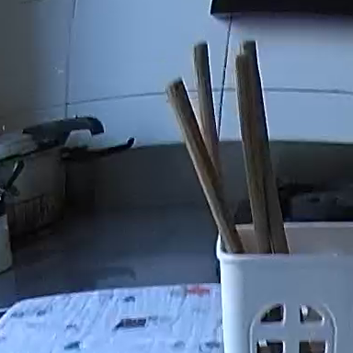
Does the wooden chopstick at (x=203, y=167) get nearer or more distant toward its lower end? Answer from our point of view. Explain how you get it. Ends: lower (x=236, y=254); upper (x=173, y=80)
Axis, upper to lower (right, down, forward): [0.36, 0.82, 0.44]
Result: More distant.
